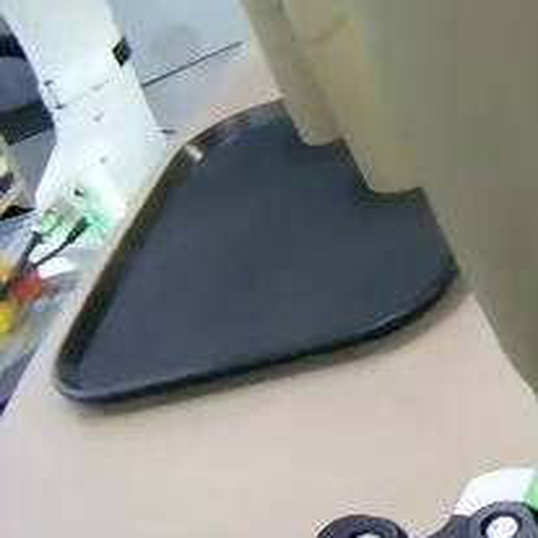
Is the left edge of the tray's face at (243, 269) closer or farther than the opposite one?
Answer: farther
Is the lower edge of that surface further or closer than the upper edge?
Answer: closer
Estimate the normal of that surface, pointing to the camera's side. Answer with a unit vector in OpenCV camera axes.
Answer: x=-0.42, y=-0.80, z=-0.43
